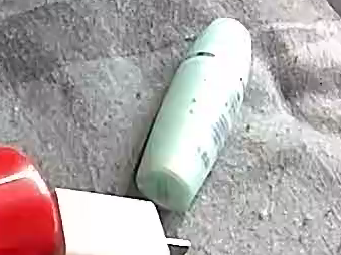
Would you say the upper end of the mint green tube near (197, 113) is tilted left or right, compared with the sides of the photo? Right.
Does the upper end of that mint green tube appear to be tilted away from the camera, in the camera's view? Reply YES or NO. YES
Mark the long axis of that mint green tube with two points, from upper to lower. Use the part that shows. (234, 18) and (156, 207)
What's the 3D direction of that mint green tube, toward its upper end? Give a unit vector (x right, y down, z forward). (0.32, -0.65, 0.69)
